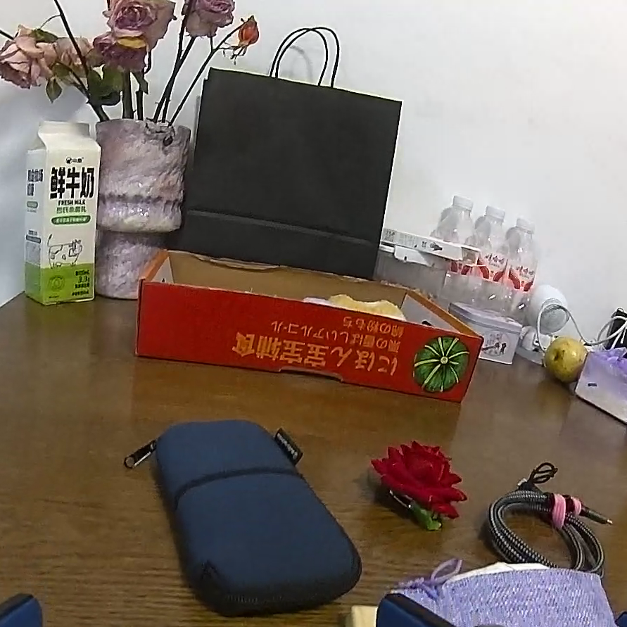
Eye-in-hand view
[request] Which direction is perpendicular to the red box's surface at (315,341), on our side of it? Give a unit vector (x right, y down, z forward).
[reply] (0.16, 0.28, -0.95)
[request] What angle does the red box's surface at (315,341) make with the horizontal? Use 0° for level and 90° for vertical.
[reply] 88°
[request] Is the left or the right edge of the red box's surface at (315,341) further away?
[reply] Right
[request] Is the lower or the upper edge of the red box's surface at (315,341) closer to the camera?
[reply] Upper
